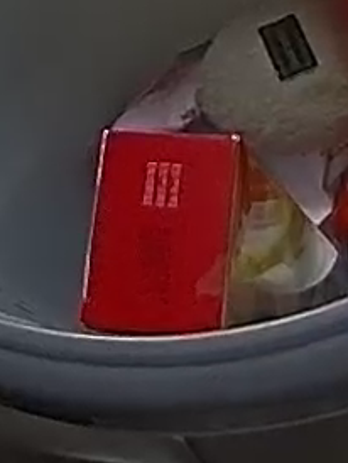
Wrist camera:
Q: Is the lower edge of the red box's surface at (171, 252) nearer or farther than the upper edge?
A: Farther.
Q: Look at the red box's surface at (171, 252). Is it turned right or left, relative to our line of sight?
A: Right.
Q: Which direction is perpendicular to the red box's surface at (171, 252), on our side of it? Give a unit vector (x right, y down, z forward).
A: x=0.29, y=0.15, z=-0.94
